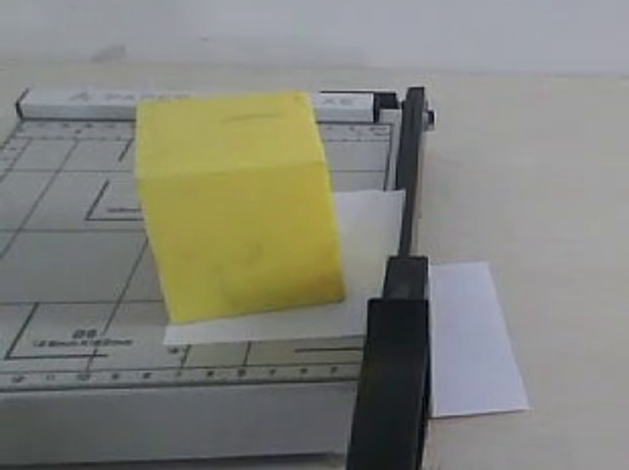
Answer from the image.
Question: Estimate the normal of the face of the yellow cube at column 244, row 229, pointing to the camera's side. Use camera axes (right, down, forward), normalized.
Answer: (0.12, 0.50, -0.86)

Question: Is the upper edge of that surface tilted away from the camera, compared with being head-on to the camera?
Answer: No

